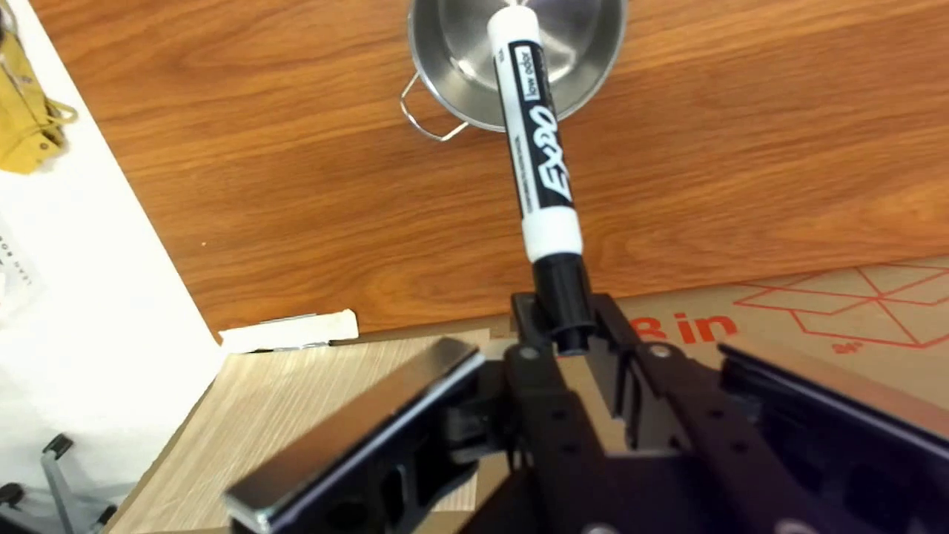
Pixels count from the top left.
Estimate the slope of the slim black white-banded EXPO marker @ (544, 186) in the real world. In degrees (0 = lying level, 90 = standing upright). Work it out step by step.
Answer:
Ends: upper (511, 6); lower (574, 353)
Axis, lower to upper (right, down, forward): (-0.11, -0.93, 0.36)
Up: (-0.11, 0.49, -0.86)
Result: 49 degrees
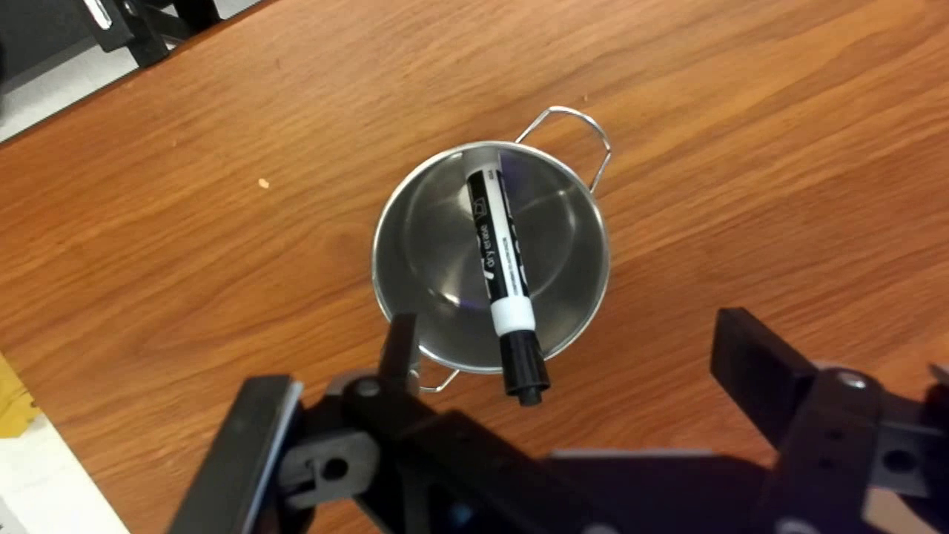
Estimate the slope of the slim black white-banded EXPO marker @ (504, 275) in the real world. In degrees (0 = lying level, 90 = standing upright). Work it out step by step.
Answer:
Ends: upper (476, 147); lower (533, 404)
Axis, lower to upper (right, down, forward): (-0.19, -0.94, 0.27)
Up: (-0.03, 0.27, -0.96)
Result: 31 degrees
